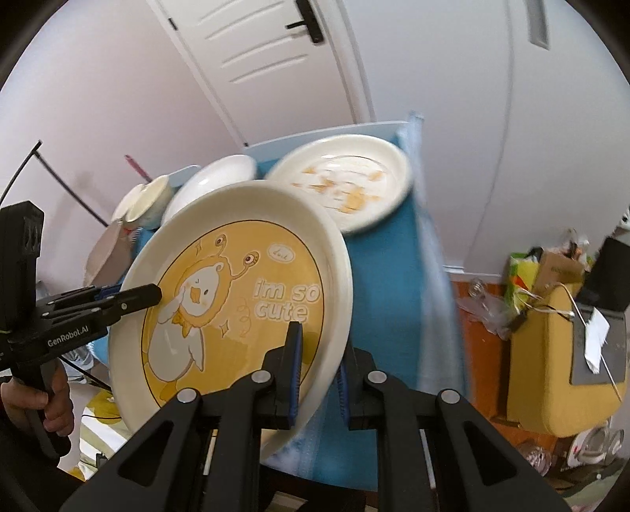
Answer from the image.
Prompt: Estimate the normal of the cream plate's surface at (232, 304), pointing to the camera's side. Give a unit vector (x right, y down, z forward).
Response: x=-0.26, y=-0.47, z=-0.84

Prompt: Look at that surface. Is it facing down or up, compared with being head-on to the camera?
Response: up

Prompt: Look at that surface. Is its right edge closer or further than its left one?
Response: closer

